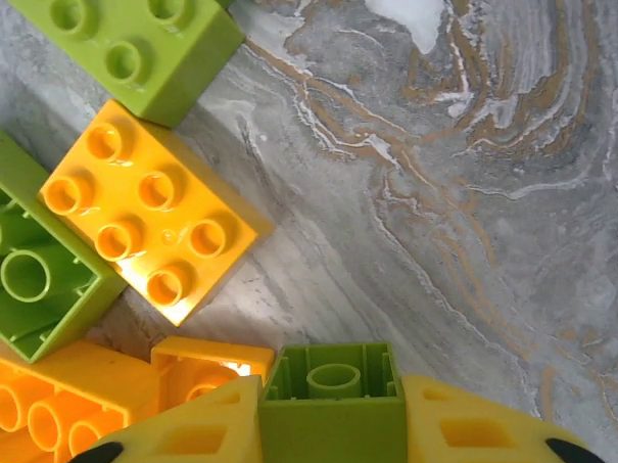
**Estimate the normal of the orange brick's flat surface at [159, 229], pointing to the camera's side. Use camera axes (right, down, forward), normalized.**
x=-0.11, y=0.08, z=-0.99

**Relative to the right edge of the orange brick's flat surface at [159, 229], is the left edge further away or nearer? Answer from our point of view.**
further away

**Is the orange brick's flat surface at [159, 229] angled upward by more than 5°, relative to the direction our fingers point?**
yes

